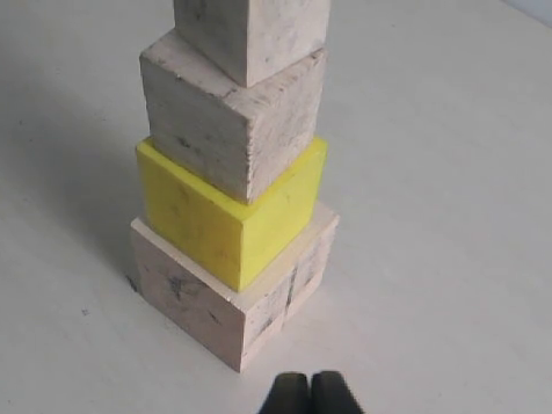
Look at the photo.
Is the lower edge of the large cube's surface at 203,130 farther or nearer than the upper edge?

farther

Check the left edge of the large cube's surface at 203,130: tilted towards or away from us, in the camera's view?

away

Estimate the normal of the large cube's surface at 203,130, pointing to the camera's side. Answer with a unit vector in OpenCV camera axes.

[-0.57, 0.61, -0.55]

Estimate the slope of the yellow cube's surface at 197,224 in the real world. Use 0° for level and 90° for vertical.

90 deg

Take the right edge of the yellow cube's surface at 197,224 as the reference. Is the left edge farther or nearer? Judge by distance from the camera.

farther

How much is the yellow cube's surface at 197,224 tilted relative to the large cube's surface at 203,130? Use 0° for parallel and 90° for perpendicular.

2 deg

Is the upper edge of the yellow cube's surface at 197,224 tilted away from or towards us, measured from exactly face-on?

towards

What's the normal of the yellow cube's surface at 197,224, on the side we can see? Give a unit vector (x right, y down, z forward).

[-0.60, 0.59, -0.54]

